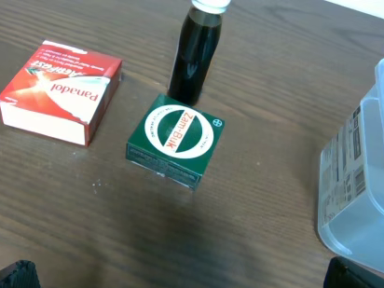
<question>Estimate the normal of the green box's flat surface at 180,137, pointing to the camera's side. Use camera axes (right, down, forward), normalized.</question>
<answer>[0.21, -0.61, -0.77]</answer>
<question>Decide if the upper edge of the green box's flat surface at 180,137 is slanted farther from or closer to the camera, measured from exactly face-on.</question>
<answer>farther from the camera</answer>
